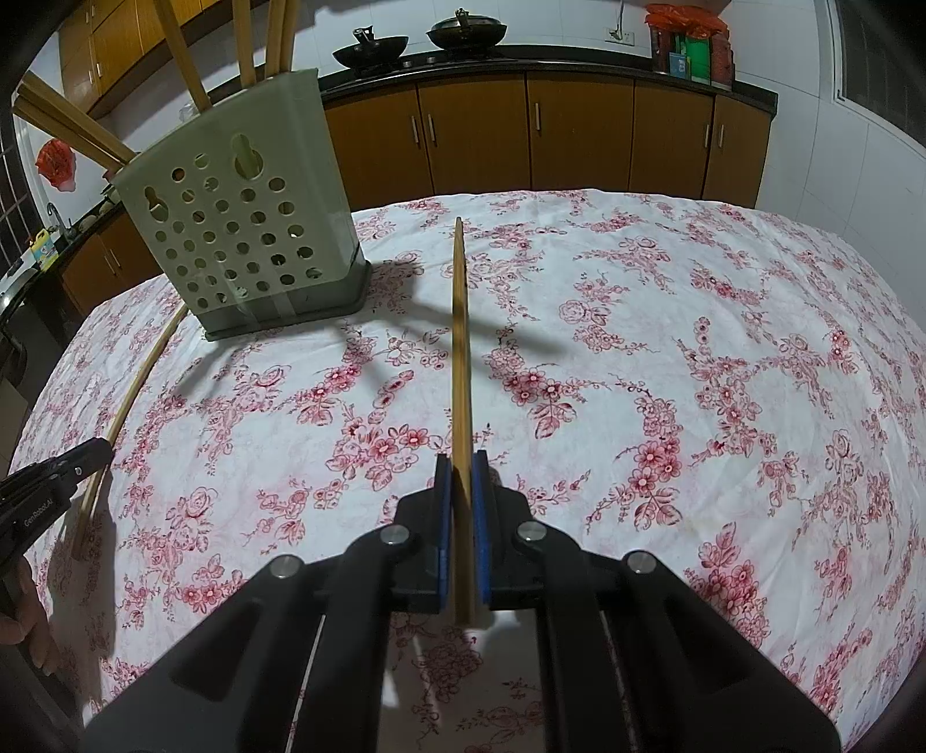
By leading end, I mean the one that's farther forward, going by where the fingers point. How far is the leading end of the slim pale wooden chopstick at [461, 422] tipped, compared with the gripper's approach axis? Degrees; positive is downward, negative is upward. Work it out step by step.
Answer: Ends: upper [458, 217]; lower [464, 625]
Axis, lower to upper (right, down, forward): [-0.01, -0.77, 0.64]
Fingers: [-0.01, -0.25, 0.97]
Result: -36
